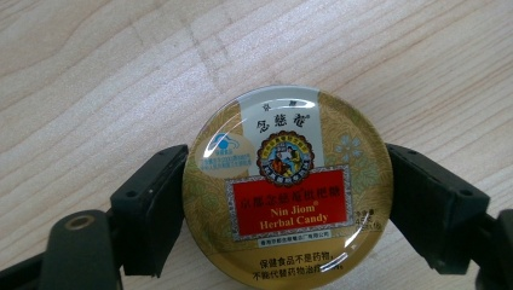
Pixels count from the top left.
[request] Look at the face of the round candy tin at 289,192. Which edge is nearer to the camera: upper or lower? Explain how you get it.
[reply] Normal (right, down, forward): x=0.03, y=0.11, z=-0.99
Result: Upper
